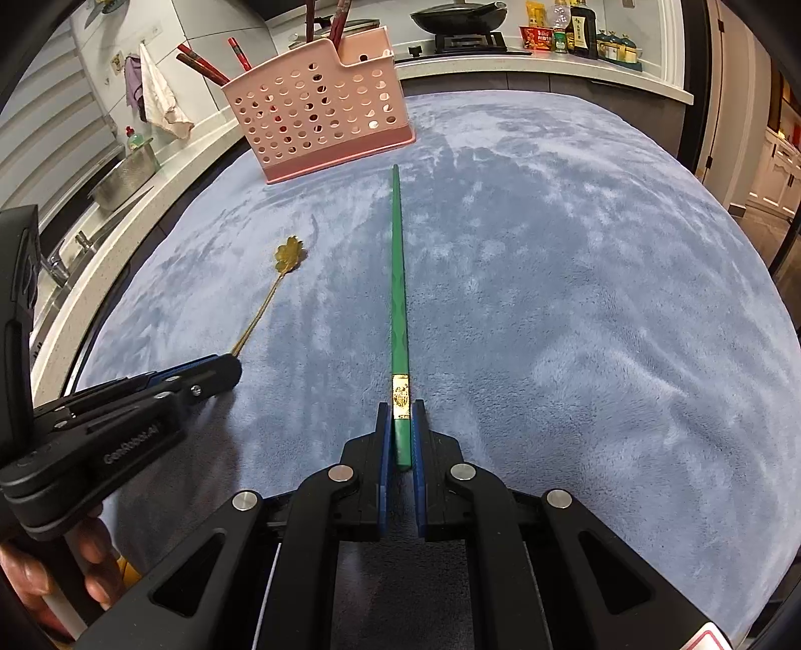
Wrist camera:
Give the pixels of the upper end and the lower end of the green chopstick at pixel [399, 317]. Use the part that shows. [395, 164] and [403, 470]
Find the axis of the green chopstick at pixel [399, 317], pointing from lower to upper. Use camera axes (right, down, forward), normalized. [-0.02, -0.79, 0.61]
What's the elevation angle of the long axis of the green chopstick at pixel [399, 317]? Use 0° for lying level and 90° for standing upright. 1°
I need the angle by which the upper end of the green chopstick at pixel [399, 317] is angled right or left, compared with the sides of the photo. 1° left
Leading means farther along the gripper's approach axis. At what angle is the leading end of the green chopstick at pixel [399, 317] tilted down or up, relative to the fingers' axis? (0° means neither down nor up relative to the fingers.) 40° up
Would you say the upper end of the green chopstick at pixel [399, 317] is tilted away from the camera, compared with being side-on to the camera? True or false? True
